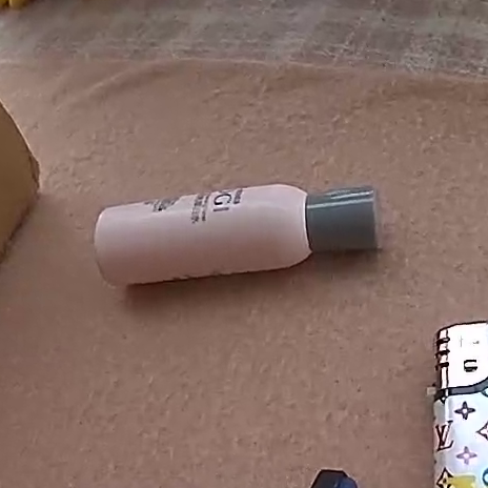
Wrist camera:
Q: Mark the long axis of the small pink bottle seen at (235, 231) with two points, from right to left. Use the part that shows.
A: (377, 215) and (95, 251)
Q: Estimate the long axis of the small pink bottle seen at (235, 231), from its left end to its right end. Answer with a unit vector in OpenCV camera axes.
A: [0.97, -0.11, -0.21]
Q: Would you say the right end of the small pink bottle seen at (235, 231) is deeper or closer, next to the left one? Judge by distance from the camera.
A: Closer
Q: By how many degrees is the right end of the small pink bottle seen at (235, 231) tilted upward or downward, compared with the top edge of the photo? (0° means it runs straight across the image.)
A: Up by 7 deg
